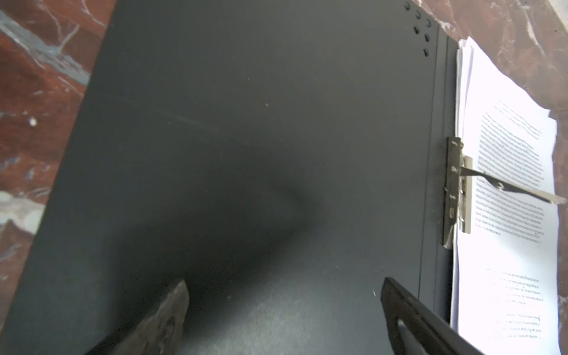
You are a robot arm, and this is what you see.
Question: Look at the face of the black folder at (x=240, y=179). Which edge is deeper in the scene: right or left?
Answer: The right edge.

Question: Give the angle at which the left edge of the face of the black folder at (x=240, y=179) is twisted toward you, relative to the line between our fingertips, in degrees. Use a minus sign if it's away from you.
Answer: 22

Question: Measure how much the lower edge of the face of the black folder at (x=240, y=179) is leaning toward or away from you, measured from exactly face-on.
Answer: 4° toward me.

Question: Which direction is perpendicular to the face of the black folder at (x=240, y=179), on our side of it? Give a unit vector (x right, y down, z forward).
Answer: x=0.39, y=-0.08, z=-0.92

